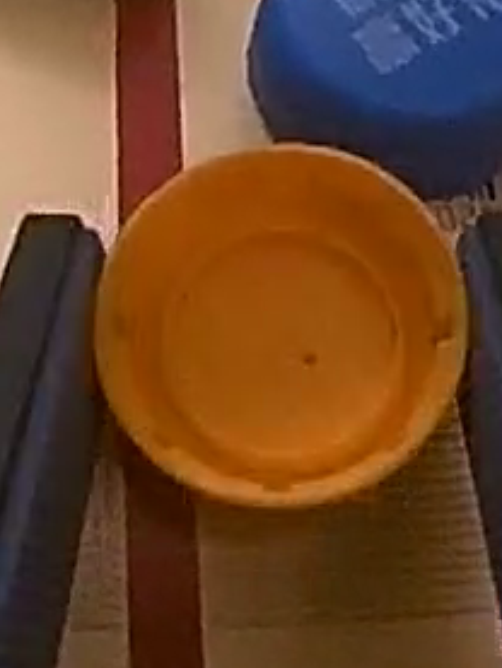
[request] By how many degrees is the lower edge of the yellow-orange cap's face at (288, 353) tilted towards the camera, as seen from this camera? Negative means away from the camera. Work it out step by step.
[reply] Normal (right, down, forward): x=0.04, y=0.00, z=-1.00
Result: 0
